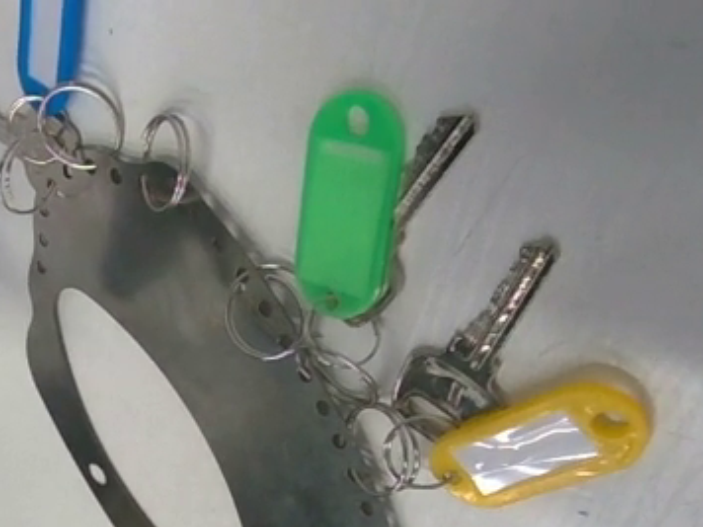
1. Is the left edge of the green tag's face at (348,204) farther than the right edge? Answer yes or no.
yes
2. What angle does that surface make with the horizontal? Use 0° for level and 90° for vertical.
3°
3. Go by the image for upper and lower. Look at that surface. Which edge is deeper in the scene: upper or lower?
lower
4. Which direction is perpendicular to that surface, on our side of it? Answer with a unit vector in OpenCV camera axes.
x=-0.48, y=0.25, z=-0.84
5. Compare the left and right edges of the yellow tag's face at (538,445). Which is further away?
left
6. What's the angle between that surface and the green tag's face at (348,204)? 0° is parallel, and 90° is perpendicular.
9°
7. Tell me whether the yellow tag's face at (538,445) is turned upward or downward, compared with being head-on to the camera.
down
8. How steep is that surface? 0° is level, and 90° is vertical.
7°
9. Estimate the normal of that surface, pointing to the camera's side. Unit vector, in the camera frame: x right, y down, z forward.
x=-0.41, y=0.39, z=-0.83
